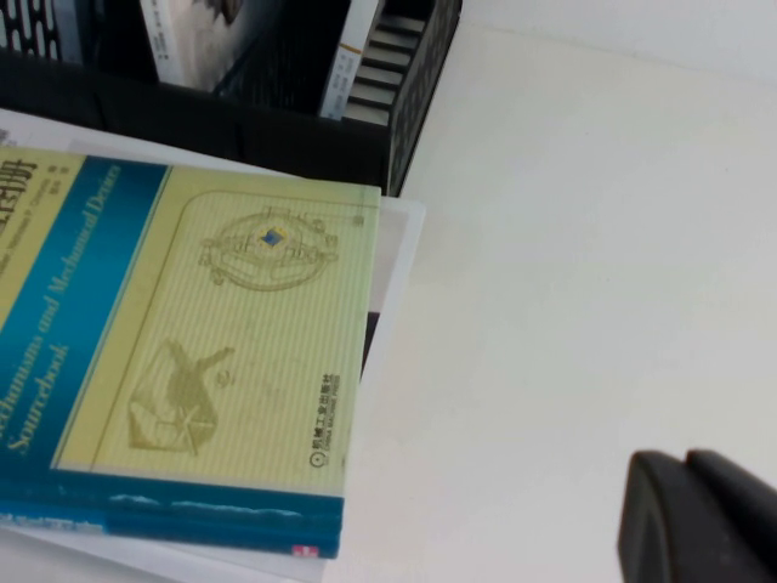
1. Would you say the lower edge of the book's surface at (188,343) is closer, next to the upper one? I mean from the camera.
Yes.
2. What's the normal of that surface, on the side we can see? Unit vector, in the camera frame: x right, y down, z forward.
(0.08, -0.62, -0.78)
